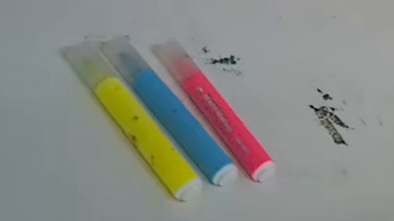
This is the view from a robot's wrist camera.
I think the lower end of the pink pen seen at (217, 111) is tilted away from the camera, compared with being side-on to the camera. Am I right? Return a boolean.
false

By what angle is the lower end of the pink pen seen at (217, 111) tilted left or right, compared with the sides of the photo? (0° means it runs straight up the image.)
right by 38 deg

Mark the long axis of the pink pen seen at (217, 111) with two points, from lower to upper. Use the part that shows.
(268, 177) and (162, 41)

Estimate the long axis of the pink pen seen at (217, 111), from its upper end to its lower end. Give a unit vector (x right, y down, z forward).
(0.42, 0.61, -0.67)

